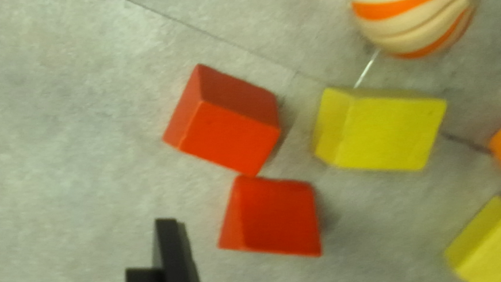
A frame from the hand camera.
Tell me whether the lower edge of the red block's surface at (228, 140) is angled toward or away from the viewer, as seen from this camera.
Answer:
Away from the viewer.
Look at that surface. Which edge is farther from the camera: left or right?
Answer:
The right edge.
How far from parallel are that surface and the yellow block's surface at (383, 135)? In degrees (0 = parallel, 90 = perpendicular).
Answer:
1°.
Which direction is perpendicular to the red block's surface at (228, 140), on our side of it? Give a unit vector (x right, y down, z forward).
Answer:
x=0.23, y=0.38, z=-0.90
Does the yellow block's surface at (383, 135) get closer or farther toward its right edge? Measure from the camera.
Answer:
Farther.
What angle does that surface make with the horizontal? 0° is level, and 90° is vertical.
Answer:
1°.
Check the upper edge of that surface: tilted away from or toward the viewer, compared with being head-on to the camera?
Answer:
Toward the viewer.
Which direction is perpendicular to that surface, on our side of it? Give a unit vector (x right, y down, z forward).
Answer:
x=0.21, y=0.38, z=-0.90
